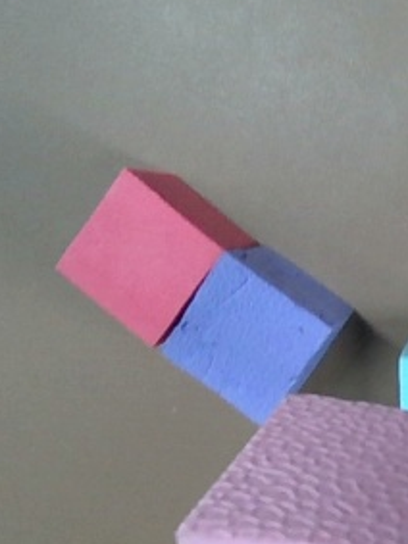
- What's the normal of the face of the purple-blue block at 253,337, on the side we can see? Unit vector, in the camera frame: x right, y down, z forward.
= x=-0.37, y=0.07, z=-0.93
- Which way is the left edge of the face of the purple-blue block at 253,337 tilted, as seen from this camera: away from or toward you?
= Away from me
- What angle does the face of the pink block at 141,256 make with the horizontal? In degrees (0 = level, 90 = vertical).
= 0°
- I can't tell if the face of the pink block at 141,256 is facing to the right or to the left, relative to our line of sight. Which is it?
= To the left
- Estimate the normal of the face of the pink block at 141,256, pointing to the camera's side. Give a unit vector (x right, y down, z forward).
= x=-0.33, y=0.08, z=-0.94
